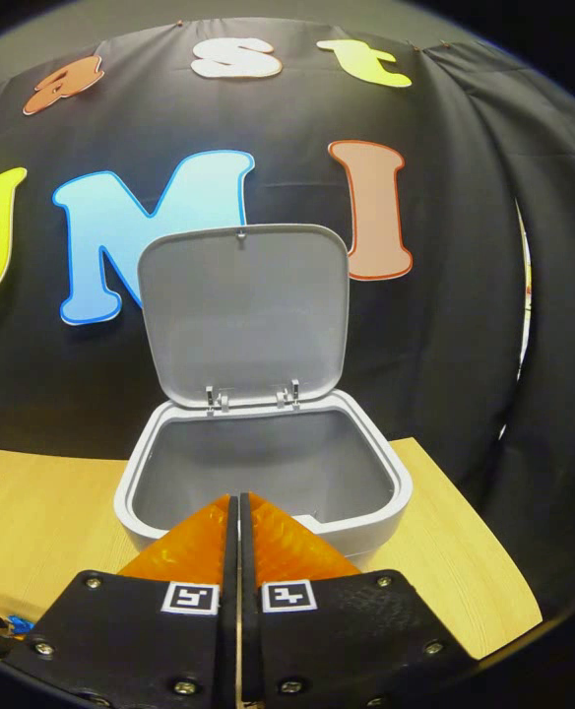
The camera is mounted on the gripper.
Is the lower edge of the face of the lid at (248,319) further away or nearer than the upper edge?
further away
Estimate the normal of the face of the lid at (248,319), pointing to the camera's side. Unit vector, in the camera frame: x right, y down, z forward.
(0.14, 0.43, -0.89)
